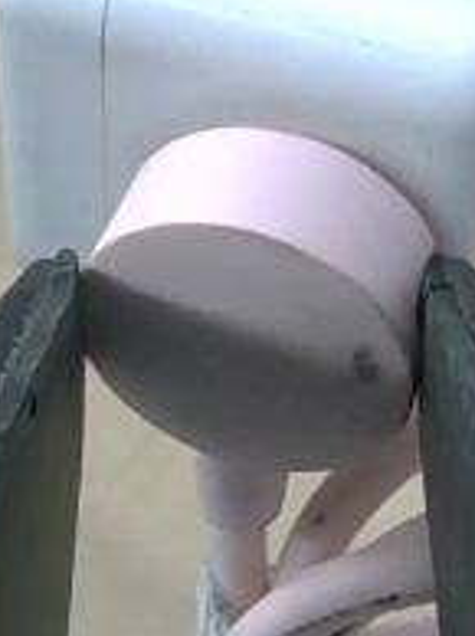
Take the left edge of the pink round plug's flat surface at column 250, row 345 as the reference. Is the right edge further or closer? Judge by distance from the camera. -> closer
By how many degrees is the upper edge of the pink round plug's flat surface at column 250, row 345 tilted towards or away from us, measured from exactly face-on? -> 40° towards
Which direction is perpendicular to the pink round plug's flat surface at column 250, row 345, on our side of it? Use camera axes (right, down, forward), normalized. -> [-0.26, 0.60, -0.75]
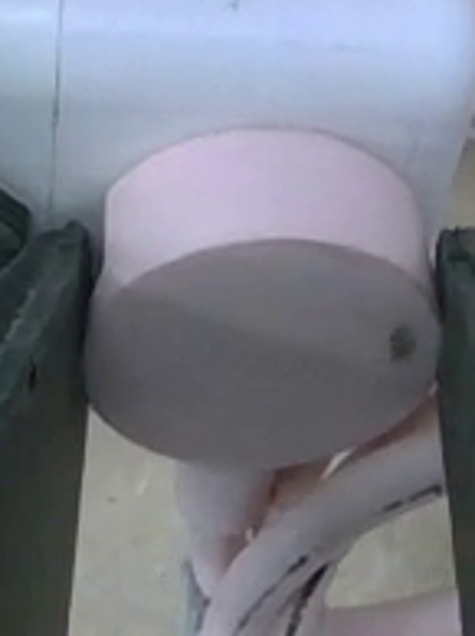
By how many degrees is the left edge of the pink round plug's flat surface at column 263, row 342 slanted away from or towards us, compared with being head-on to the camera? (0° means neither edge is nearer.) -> 2° towards
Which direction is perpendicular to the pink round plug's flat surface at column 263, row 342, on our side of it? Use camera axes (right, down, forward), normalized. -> [0.02, 0.69, -0.73]
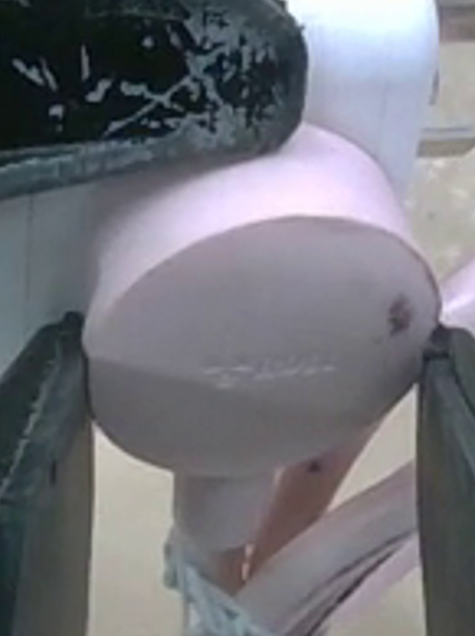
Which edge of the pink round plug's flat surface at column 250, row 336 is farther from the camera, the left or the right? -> right
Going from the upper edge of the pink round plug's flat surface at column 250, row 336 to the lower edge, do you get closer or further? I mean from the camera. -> further
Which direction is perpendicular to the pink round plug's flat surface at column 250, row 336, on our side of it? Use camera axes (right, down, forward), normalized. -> [0.15, 0.59, -0.80]
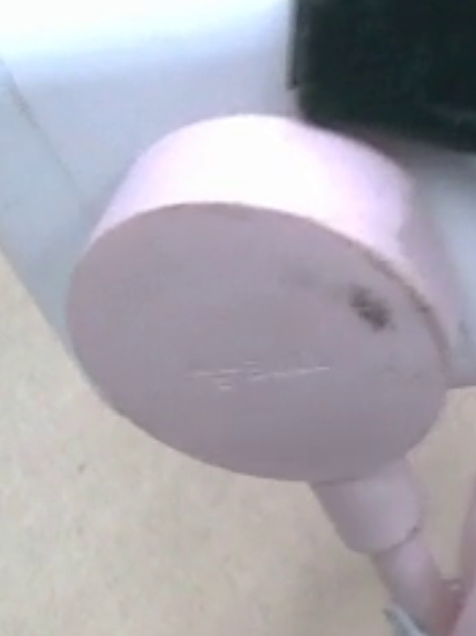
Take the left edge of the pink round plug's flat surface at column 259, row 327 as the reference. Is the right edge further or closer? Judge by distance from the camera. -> closer
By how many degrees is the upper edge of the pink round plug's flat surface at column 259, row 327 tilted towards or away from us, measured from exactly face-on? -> 40° towards
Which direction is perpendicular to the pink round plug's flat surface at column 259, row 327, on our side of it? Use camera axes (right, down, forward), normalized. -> [-0.30, 0.61, -0.73]
